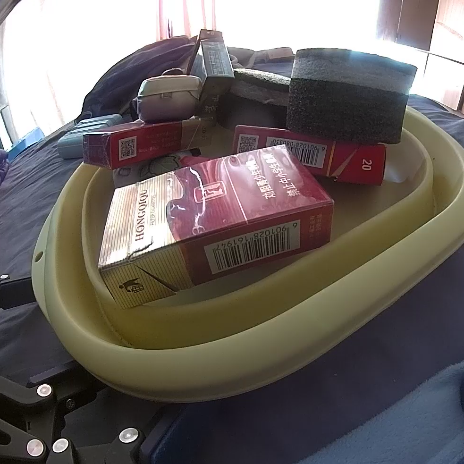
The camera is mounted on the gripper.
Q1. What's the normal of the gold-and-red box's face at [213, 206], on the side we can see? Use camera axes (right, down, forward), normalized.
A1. (-0.17, -0.73, -0.66)

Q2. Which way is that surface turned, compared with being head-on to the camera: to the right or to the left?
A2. left

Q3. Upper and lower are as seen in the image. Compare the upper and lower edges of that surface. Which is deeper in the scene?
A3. upper

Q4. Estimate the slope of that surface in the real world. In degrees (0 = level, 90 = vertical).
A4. 5 degrees

